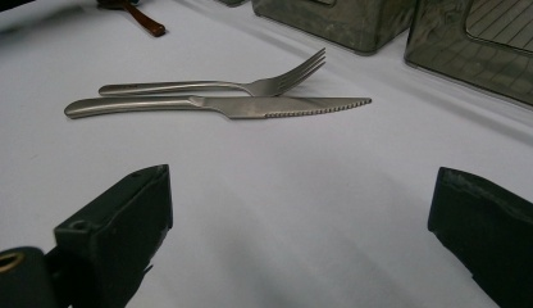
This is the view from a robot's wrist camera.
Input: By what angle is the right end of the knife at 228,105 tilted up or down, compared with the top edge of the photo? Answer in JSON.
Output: {"direction": "down", "degrees": 1}
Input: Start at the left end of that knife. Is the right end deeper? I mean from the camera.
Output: no
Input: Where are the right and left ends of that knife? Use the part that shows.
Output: 370,108 and 63,102
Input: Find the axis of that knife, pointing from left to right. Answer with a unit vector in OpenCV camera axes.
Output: [0.98, 0.05, -0.20]
